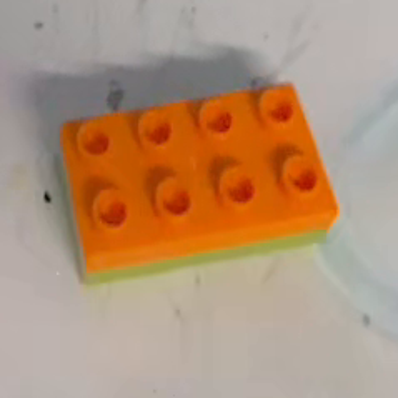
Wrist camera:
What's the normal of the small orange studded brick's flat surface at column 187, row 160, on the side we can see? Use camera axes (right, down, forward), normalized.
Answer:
[0.14, -0.32, -0.94]
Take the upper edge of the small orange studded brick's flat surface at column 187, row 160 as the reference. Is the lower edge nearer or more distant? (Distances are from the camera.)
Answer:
nearer
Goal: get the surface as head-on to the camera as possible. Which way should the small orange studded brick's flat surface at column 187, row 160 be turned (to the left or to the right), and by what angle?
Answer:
turn it left by 8°
